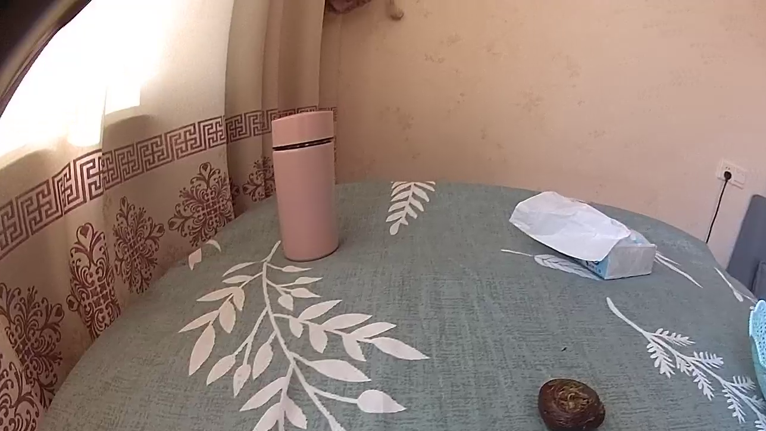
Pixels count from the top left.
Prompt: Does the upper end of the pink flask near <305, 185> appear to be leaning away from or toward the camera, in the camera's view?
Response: Toward.

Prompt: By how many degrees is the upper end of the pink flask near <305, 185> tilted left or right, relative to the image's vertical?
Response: 2° left.

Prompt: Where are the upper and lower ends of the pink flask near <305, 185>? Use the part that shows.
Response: <304, 110> and <311, 260>

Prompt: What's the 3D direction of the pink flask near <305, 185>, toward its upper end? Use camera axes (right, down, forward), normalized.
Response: (0.00, -0.95, -0.31)

